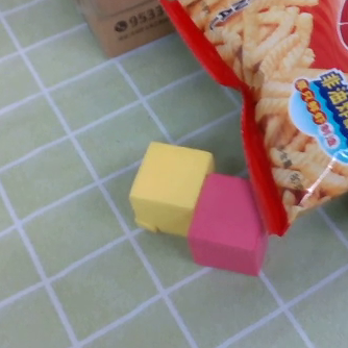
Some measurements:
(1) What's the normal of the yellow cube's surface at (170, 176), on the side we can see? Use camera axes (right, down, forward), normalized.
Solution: x=-0.15, y=-0.50, z=-0.85
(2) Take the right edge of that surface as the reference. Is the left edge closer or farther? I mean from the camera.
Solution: farther
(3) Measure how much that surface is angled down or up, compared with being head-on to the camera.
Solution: 30° up
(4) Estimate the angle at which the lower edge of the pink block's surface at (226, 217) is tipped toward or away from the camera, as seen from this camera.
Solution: 26° toward
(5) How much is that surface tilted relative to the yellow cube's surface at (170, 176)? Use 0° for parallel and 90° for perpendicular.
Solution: 1°
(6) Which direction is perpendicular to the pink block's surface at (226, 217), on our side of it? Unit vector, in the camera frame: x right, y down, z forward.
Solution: x=-0.17, y=-0.49, z=-0.86
